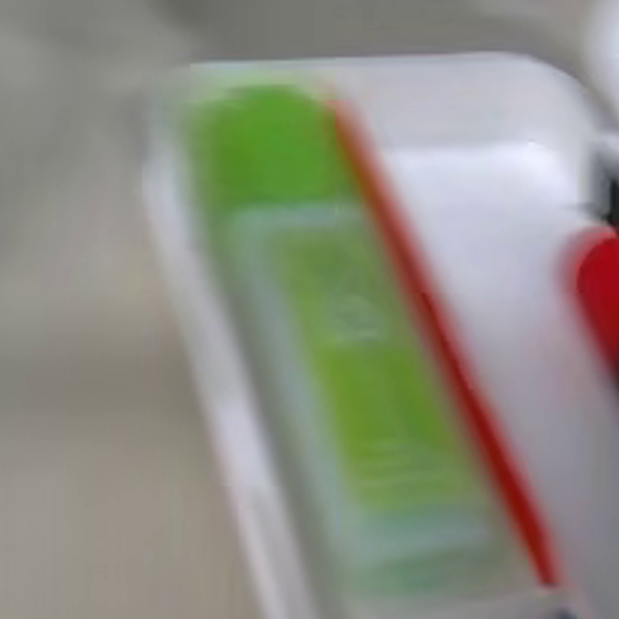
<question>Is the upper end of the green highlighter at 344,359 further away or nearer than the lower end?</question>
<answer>Further away.</answer>
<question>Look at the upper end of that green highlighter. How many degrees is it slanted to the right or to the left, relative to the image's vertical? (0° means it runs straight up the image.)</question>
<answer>Left by 21°.</answer>
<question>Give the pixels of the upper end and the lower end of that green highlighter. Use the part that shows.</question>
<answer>239,86 and 439,605</answer>
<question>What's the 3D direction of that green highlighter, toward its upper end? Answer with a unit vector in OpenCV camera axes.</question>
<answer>(-0.24, -0.65, 0.72)</answer>
